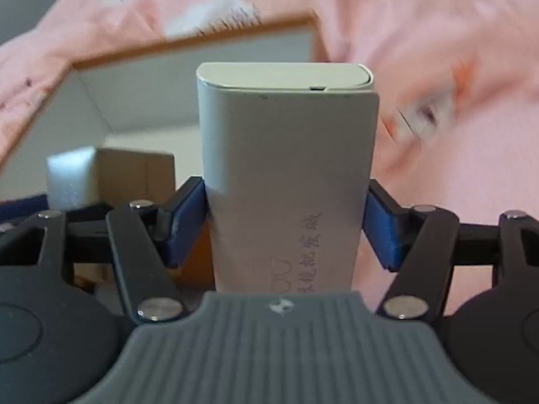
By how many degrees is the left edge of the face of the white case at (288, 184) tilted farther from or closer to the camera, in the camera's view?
0°
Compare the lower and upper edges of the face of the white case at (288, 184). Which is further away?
lower
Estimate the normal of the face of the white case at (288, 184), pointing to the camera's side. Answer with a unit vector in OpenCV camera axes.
[-0.04, 0.47, -0.88]
